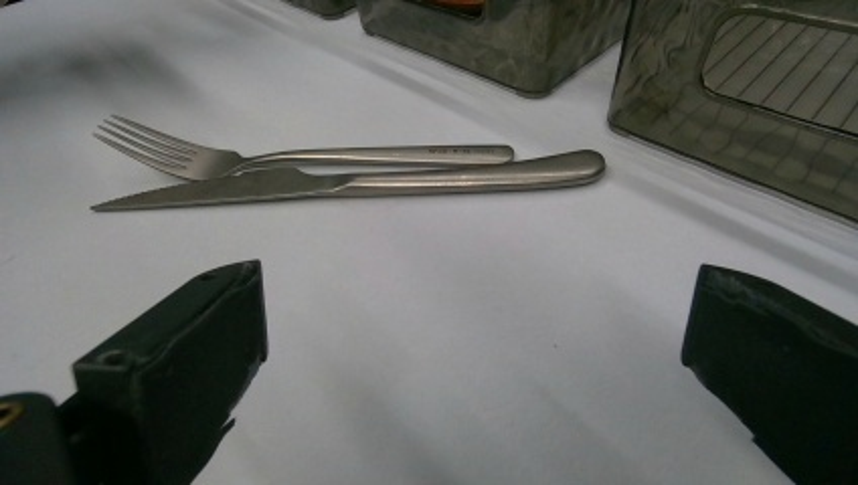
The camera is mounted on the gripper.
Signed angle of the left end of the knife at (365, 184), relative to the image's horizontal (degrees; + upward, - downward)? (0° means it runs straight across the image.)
-3
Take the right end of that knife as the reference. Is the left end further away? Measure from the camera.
yes
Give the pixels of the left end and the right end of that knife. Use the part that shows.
(90, 198) and (604, 173)
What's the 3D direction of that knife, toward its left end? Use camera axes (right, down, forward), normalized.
[-0.99, 0.03, 0.12]
